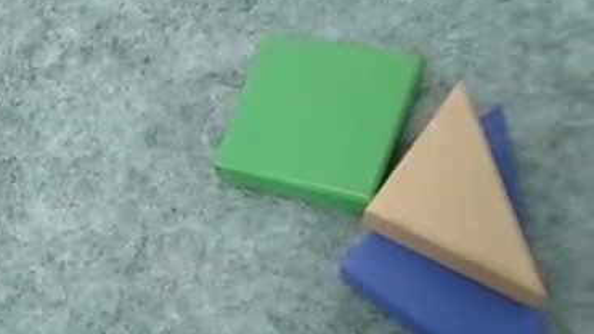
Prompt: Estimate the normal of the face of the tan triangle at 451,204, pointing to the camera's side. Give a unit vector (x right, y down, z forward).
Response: (-0.03, -0.49, -0.87)

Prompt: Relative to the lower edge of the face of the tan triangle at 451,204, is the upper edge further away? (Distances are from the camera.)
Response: Yes.

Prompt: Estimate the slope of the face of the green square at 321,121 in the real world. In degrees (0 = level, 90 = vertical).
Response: 2°.

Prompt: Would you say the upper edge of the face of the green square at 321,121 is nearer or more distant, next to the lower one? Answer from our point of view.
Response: More distant.

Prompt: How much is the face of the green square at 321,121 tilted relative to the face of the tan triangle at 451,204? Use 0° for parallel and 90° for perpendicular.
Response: 2°.

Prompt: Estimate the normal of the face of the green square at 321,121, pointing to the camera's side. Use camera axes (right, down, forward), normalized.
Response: (-0.02, -0.46, -0.89)

